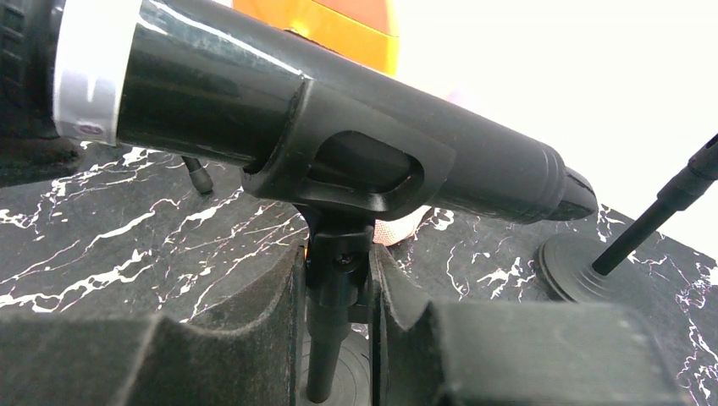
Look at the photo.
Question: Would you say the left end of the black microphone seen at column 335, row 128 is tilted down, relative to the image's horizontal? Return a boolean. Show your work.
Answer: Ends: left column 15, row 35; right column 598, row 206
Result: false

